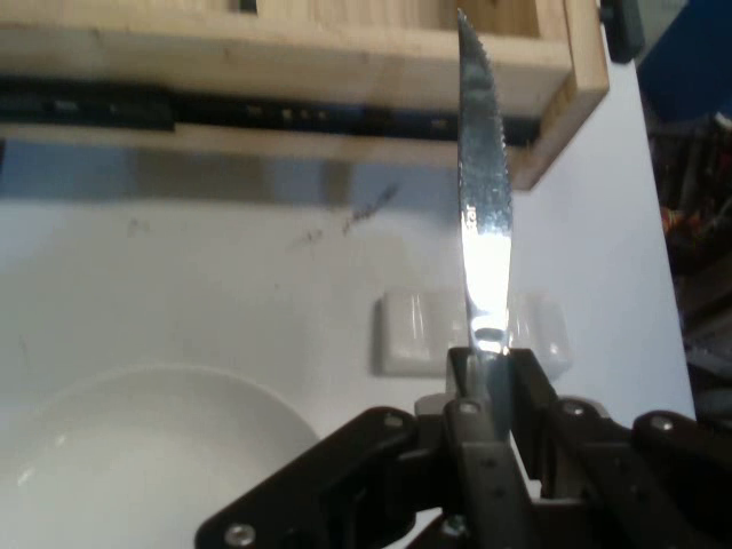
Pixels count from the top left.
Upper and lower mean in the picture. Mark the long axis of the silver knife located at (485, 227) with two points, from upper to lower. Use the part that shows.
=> (475, 9) and (496, 437)
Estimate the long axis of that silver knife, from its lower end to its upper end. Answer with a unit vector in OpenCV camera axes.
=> [0.01, -0.94, 0.34]
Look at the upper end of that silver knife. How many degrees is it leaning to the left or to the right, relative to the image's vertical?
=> 3° to the left
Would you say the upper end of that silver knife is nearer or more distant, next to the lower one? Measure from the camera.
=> More distant
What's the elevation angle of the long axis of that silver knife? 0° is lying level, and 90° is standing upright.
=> 3°
